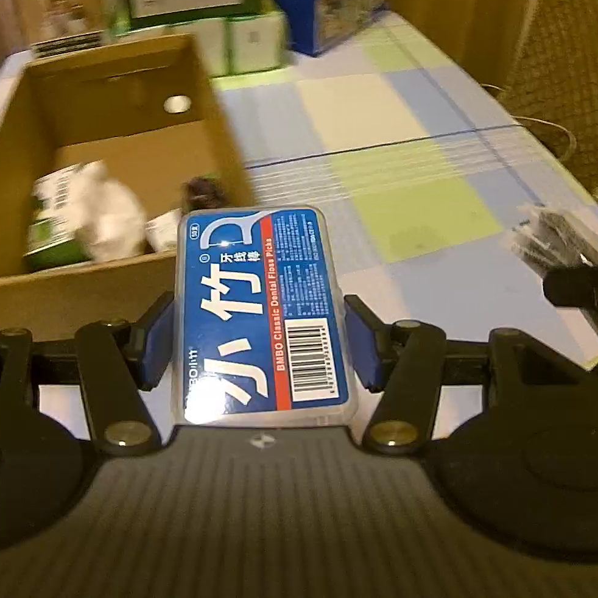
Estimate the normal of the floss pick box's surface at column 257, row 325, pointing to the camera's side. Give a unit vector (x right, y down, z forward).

[0.05, -0.51, -0.86]

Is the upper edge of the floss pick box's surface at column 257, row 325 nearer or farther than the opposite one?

Farther

